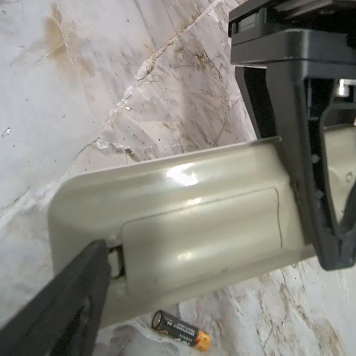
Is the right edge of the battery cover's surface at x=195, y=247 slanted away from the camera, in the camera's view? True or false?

true

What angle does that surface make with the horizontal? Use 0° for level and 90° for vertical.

39 deg

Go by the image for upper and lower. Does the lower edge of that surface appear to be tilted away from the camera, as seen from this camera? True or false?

true

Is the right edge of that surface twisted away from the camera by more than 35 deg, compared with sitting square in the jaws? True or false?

false

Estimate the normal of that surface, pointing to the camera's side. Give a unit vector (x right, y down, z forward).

(0.16, 0.23, -0.96)

